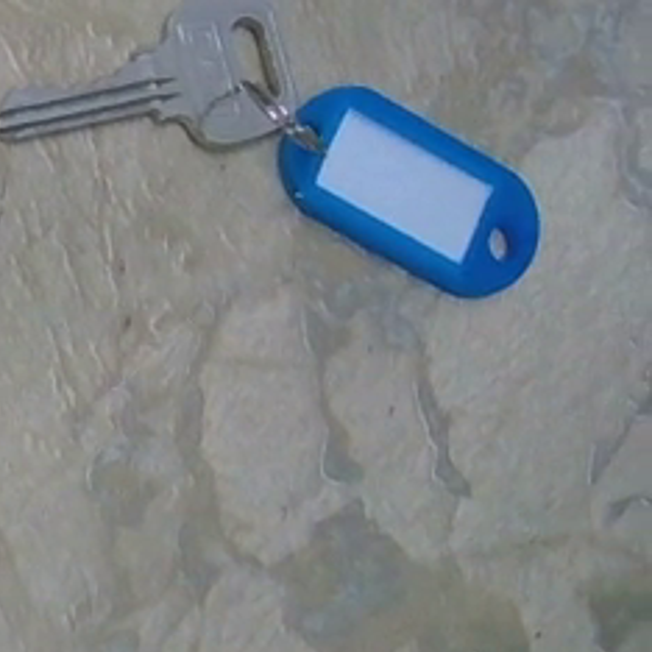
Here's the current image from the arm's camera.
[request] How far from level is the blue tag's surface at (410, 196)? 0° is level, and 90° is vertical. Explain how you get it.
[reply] Normal (right, down, forward): [0.66, -0.21, -0.72]
Up: [0.67, -0.24, -0.71]
Result: 2 deg
